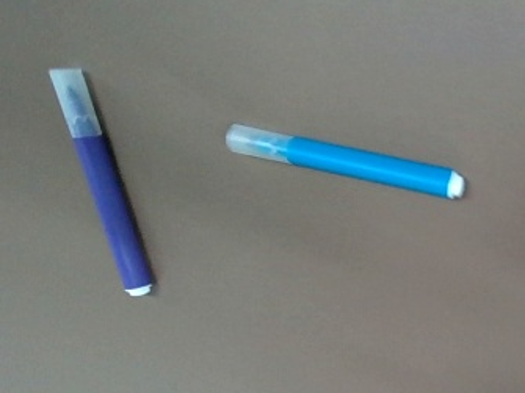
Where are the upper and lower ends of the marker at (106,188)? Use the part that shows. (64,69) and (142,294)
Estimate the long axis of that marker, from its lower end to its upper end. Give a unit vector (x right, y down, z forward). (-0.19, -0.97, -0.12)
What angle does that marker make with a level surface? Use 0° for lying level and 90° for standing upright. 1°
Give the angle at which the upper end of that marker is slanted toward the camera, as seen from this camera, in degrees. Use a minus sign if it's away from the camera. 5
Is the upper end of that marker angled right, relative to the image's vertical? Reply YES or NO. NO
